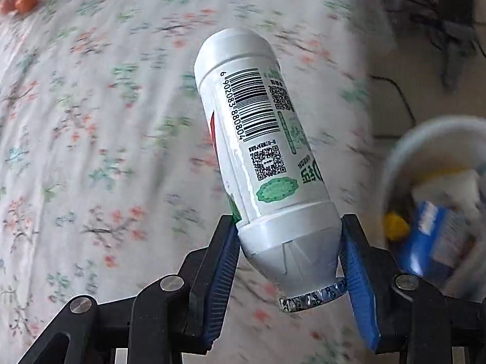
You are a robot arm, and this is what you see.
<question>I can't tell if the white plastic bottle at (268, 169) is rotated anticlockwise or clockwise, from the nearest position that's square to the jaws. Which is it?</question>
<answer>anticlockwise</answer>
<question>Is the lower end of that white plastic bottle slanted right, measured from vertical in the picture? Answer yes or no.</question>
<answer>yes</answer>
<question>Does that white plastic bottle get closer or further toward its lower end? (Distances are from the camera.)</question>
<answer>closer</answer>
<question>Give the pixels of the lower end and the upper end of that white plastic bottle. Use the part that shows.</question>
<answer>(318, 306) and (222, 30)</answer>
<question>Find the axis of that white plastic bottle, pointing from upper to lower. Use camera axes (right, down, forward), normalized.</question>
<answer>x=0.29, y=0.93, z=-0.24</answer>
